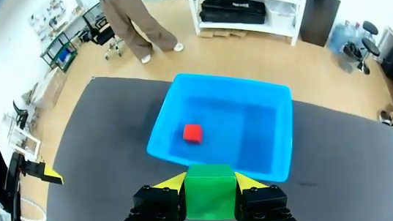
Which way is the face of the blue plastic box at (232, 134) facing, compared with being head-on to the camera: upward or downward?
Upward
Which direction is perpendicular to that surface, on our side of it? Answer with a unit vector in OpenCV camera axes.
x=-0.22, y=-0.47, z=-0.86
